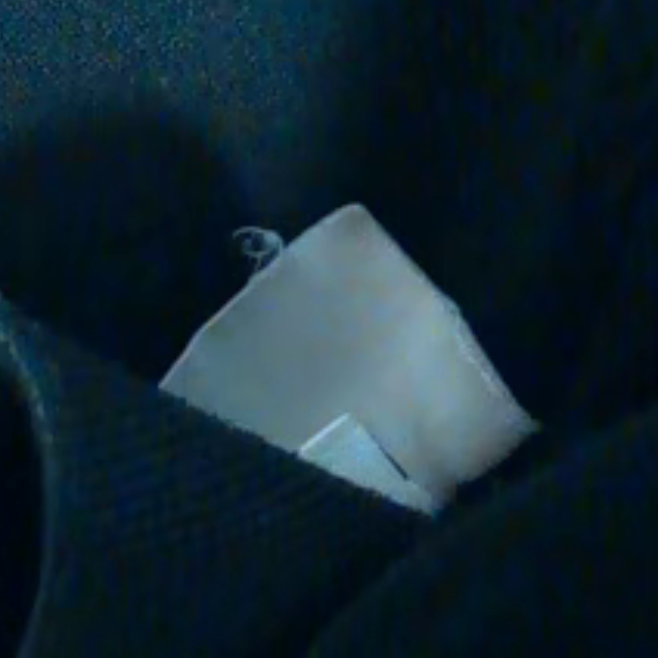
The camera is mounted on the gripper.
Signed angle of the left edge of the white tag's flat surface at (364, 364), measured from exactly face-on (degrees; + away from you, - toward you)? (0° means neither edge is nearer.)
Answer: -10
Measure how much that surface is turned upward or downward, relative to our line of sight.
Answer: 7 degrees down
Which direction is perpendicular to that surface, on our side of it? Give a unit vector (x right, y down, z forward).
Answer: x=0.14, y=0.09, z=-0.99
